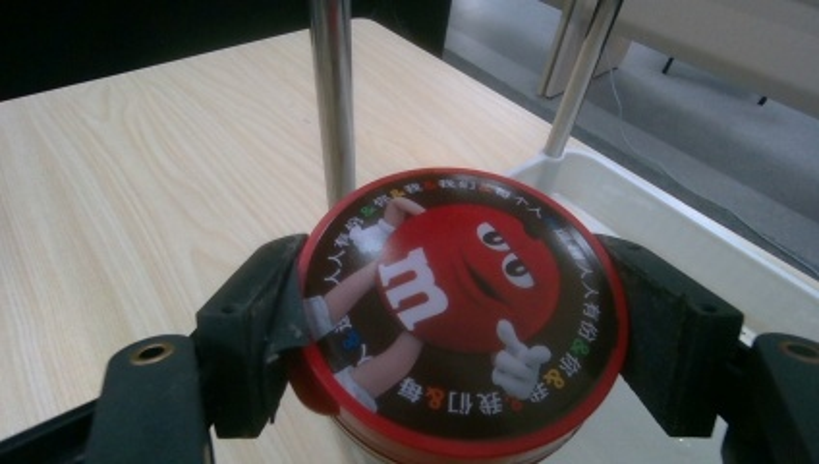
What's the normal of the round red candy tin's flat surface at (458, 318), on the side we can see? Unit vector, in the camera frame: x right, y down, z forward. x=0.07, y=-0.58, z=-0.81
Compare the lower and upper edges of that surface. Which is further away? The upper edge
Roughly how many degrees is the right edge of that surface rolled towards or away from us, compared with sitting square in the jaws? 3° away from us
